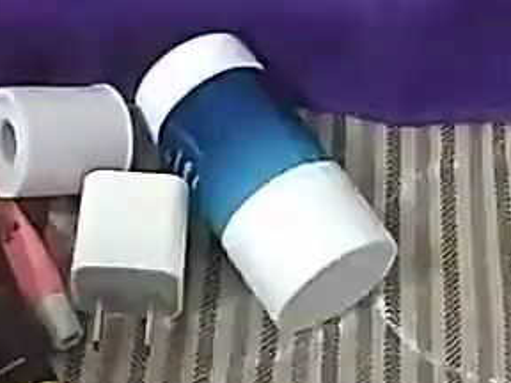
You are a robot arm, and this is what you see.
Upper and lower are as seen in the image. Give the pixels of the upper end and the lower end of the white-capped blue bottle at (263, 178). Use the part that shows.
(178, 45) and (347, 310)
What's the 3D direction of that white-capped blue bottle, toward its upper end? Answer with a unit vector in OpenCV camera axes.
(-0.49, -0.77, 0.42)
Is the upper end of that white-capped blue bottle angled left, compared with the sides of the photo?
yep
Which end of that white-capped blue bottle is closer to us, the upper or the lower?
lower
